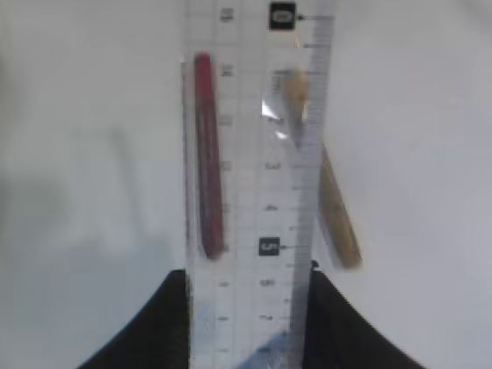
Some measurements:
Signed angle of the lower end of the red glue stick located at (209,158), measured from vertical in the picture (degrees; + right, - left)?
3

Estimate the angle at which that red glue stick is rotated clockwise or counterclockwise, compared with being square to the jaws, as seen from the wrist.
2° counterclockwise.

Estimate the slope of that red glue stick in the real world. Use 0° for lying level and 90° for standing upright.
37°.

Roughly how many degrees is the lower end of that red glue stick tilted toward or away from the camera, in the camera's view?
20° away.

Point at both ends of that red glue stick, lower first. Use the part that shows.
(214,258) and (204,53)

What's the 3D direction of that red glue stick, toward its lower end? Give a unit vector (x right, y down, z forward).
x=0.01, y=0.92, z=0.39

